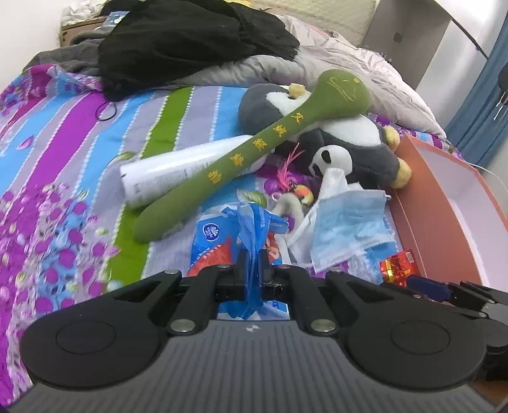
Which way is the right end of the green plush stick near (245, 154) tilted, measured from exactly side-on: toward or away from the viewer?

Away

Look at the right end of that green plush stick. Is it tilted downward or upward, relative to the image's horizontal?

Up

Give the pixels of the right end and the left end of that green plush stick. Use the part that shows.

(360, 79) and (134, 238)

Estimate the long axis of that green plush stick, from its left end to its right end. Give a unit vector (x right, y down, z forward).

[0.75, -0.61, 0.25]

